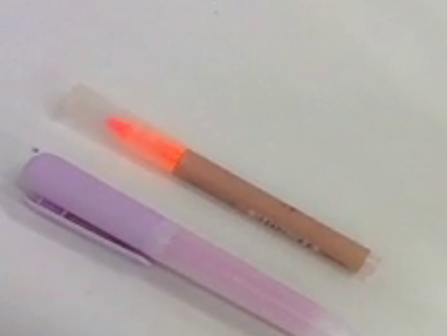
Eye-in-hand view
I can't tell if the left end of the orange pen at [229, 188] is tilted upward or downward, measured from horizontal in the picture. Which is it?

upward

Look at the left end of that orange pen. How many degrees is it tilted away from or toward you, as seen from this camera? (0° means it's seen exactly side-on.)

away from me by 5°

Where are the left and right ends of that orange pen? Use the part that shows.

[63, 98] and [367, 263]

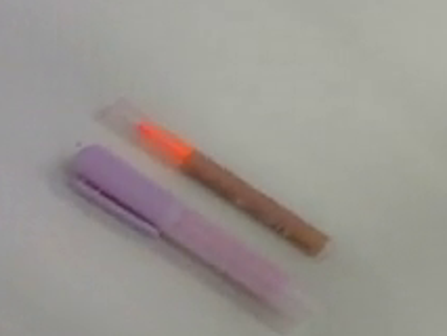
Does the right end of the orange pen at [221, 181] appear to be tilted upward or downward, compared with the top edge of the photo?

downward

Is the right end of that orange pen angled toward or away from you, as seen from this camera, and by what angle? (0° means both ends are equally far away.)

toward me by 1°

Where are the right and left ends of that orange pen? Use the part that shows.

[323, 248] and [108, 107]

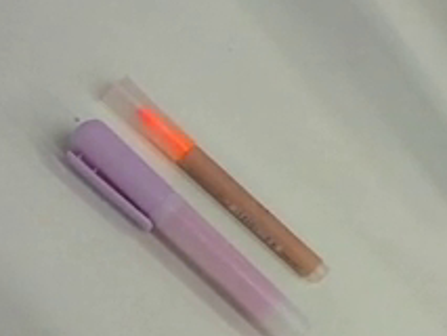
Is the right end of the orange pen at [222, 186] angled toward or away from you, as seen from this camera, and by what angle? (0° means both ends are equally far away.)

away from me by 2°

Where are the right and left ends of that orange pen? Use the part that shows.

[322, 276] and [111, 87]

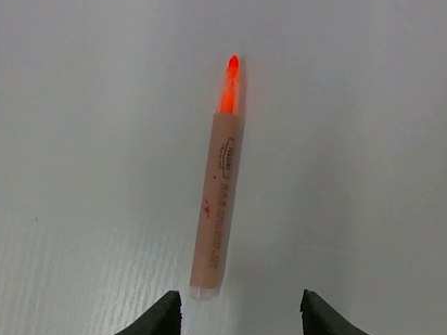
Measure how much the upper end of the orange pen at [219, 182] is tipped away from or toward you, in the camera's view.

away from me by 7°

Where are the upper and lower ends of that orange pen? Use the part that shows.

[236, 55] and [203, 300]

